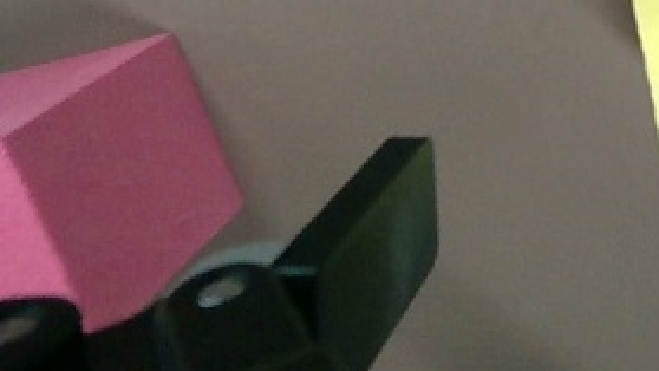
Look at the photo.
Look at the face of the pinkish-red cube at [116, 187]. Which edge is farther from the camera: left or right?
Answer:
right
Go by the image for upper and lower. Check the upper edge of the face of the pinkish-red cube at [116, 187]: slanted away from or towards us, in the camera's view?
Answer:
away
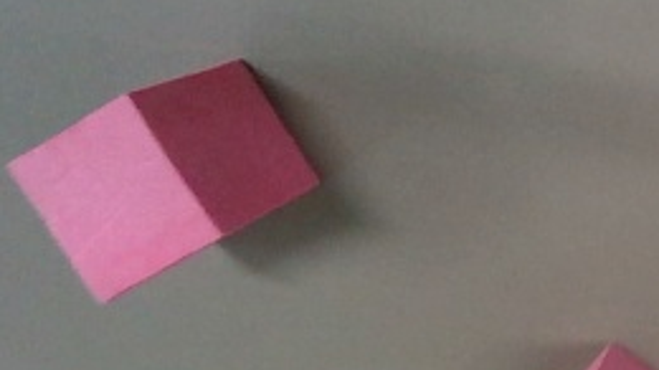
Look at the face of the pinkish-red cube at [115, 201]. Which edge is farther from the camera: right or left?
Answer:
left
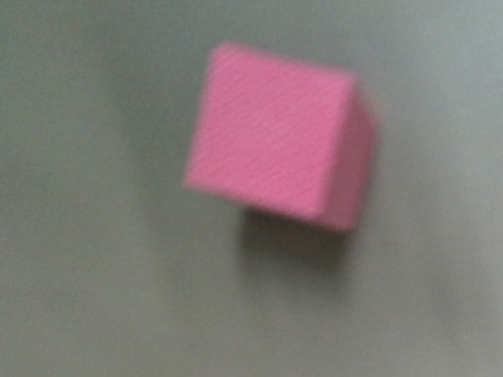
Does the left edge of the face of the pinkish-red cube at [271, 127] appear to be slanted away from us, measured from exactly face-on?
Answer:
yes
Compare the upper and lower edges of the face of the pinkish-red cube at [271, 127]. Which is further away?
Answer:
upper
